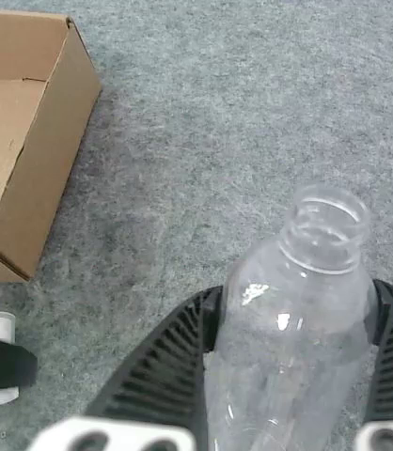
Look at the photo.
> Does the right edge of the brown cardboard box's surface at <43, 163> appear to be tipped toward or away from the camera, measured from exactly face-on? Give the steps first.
Normal (right, down, forward): x=0.99, y=0.05, z=-0.16
Result: away
